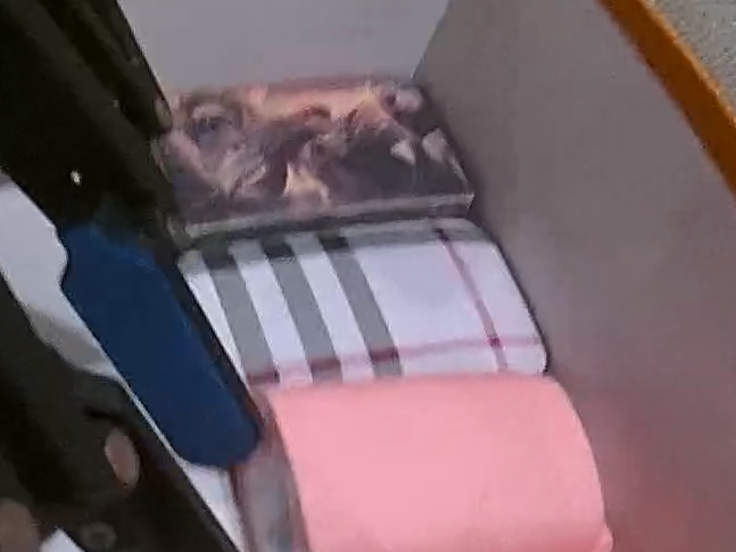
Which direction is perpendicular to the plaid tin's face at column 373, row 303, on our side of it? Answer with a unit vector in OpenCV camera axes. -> x=0.22, y=-0.59, z=-0.78
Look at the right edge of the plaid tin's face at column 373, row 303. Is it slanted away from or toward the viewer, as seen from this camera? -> Away from the viewer
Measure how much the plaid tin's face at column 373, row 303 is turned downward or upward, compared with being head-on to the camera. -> Upward by 35°
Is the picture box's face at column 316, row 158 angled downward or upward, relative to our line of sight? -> Upward
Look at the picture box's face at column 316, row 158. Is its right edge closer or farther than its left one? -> Farther
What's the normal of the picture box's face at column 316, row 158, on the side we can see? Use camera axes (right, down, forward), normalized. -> x=0.22, y=-0.56, z=-0.80
